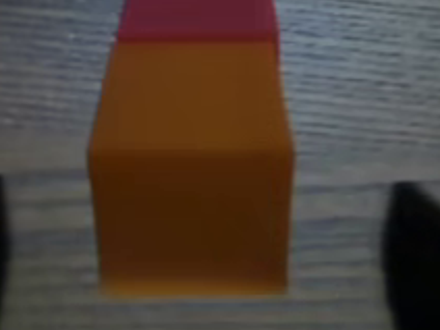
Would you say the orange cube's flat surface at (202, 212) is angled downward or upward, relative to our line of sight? down
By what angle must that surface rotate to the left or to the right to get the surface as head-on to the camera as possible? turn it 2 degrees right
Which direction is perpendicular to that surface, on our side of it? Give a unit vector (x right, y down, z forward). x=-0.01, y=0.56, z=-0.83
